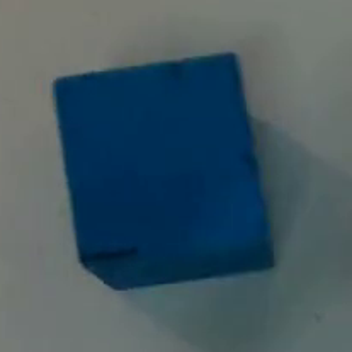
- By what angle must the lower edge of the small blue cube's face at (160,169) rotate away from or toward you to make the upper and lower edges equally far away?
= Turn it 16 degrees away from me
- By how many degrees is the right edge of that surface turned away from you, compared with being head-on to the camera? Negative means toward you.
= -4
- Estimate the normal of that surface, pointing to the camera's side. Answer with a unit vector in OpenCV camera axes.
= [-0.06, -0.27, -0.96]
